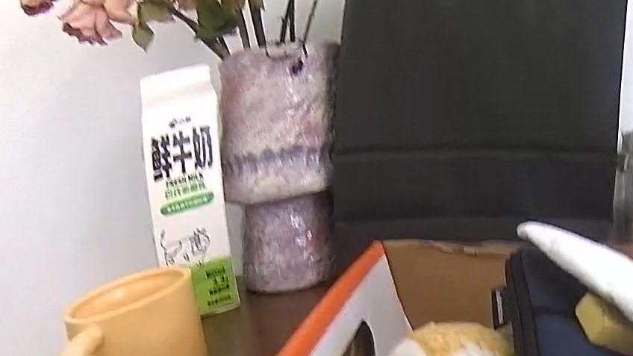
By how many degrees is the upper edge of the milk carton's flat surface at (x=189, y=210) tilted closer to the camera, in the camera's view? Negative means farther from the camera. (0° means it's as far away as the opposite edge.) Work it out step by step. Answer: Normal (right, down, forward): [0.33, 0.03, -0.94]
Result: 4
